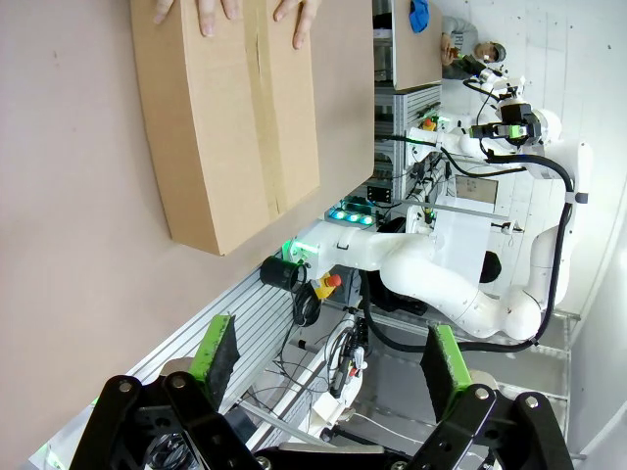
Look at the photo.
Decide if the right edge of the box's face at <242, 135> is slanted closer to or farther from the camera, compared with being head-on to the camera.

farther from the camera

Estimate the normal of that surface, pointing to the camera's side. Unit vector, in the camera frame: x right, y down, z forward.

[0.85, 0.19, -0.49]

